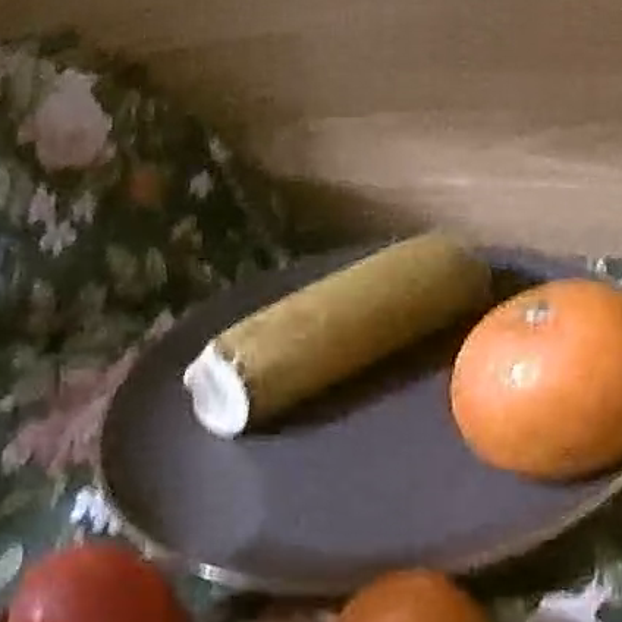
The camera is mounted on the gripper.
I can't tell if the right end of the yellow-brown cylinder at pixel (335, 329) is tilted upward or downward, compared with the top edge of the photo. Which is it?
Upward.

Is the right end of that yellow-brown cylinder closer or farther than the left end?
Farther.

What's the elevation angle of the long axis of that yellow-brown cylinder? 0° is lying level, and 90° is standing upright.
6°.

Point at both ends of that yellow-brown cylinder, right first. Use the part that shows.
(483, 254) and (190, 410)

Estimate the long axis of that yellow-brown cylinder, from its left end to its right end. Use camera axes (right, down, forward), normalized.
[0.85, -0.43, 0.30]

